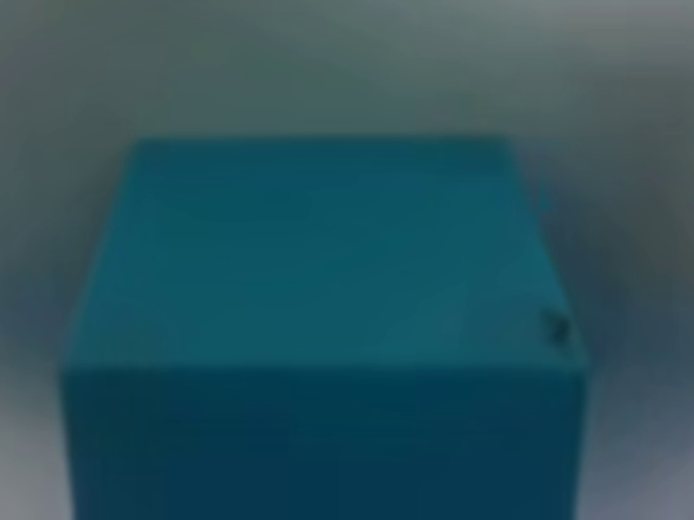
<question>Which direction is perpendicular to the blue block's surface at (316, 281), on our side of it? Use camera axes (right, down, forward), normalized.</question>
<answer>(0.03, -0.85, -0.53)</answer>
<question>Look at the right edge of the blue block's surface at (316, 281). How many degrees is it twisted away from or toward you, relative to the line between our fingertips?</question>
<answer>Away from me by 1 deg.</answer>
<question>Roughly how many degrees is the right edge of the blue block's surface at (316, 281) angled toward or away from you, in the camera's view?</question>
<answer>Away from me by 2 deg.</answer>
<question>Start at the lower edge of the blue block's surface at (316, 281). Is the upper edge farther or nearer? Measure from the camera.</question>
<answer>Farther.</answer>
